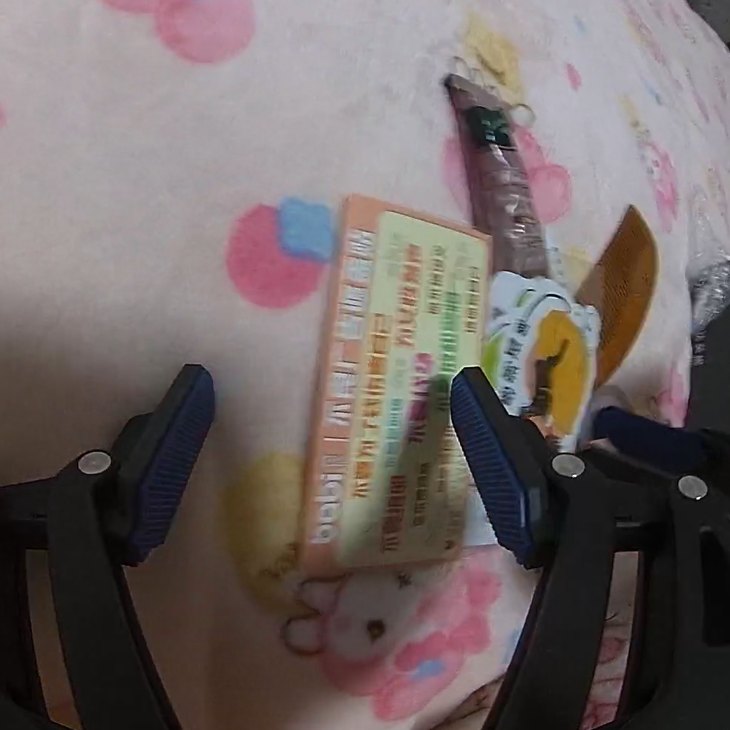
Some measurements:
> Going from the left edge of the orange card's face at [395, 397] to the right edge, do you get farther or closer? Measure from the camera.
farther
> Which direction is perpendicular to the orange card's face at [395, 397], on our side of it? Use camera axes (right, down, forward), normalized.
(0.53, -0.01, -0.85)
